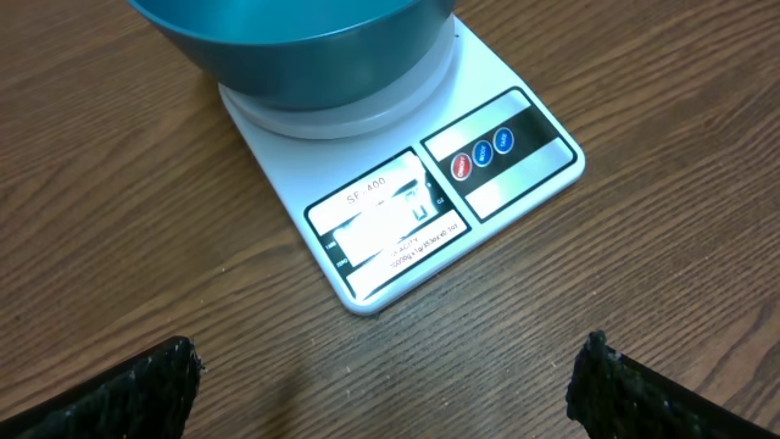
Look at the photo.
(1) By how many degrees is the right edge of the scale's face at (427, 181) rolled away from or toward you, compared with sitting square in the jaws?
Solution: 0 degrees
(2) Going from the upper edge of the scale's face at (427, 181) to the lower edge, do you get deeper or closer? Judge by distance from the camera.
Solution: closer
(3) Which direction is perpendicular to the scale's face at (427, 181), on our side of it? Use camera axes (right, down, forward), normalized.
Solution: (0.00, -0.31, -0.95)
